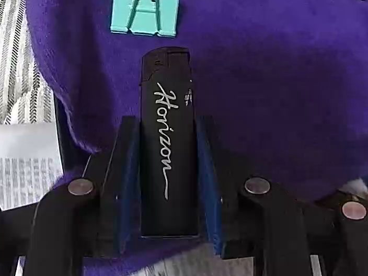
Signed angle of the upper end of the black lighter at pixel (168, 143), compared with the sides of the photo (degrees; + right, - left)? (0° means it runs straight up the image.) 0
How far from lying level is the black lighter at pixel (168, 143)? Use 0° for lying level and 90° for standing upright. 4 degrees
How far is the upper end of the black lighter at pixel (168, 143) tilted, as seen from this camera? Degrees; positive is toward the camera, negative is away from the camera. -16
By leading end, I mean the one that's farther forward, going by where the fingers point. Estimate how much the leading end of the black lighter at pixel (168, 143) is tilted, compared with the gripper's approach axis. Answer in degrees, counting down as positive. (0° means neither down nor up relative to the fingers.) -42
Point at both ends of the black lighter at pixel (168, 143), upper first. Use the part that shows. (167, 47) and (169, 238)
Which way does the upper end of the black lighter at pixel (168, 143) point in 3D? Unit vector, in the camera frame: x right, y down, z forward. x=-0.03, y=-0.96, z=0.27
